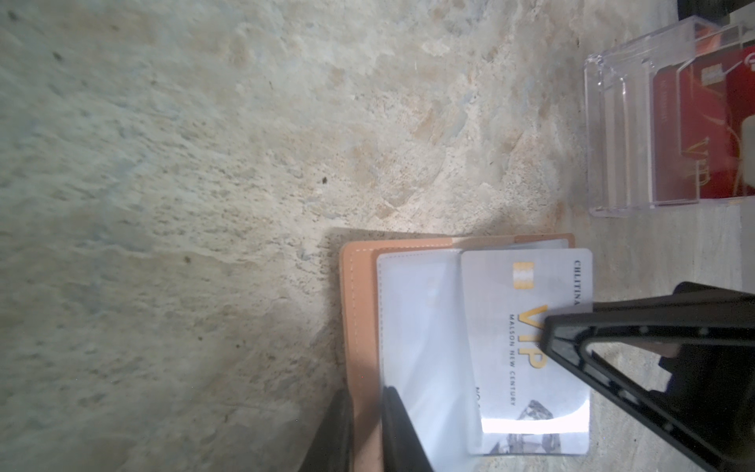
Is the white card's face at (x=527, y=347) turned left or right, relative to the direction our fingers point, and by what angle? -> 1 degree left.
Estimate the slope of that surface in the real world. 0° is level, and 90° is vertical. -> 28 degrees.
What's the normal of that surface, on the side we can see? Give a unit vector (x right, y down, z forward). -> x=0.04, y=-0.02, z=-1.00
